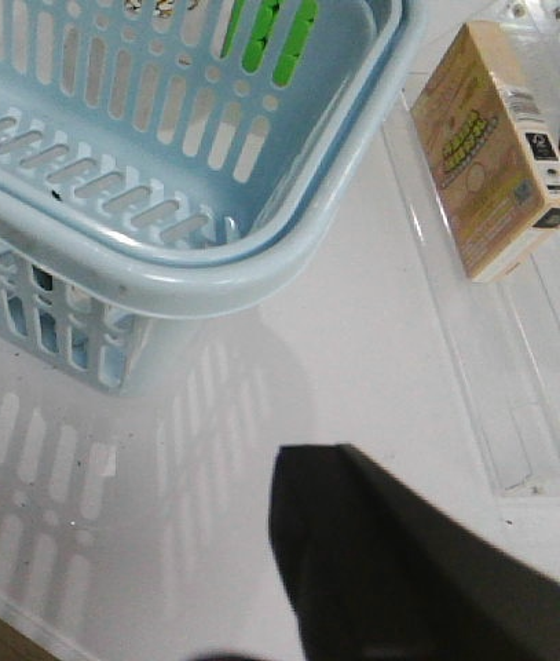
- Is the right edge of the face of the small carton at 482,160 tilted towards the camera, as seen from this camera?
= Yes.
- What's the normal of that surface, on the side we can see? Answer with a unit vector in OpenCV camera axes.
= (-0.94, -0.01, -0.34)
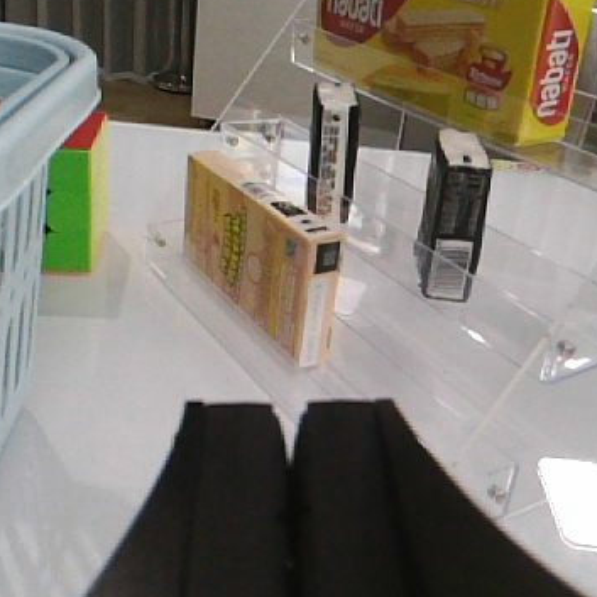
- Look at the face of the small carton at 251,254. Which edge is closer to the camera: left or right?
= The right edge.
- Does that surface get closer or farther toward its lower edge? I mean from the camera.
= Farther.
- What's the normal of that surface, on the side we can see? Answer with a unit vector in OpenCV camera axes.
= (-0.84, 0.16, -0.52)
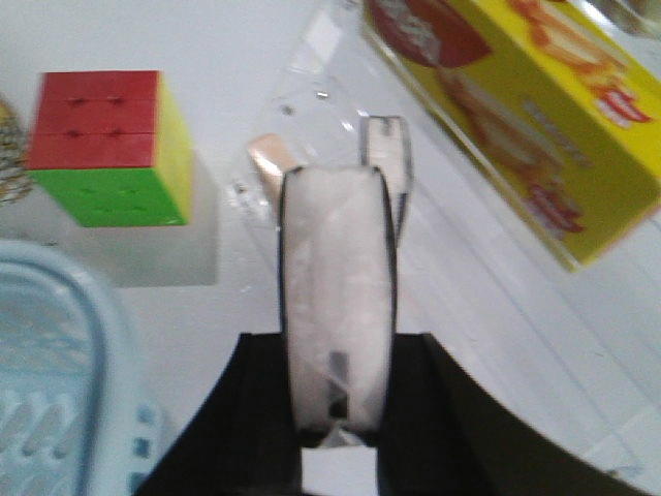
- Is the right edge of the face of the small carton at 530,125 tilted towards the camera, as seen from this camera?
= Yes.
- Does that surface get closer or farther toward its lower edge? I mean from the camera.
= Farther.
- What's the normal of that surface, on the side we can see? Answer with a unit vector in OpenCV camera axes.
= (-0.84, 0.50, -0.22)
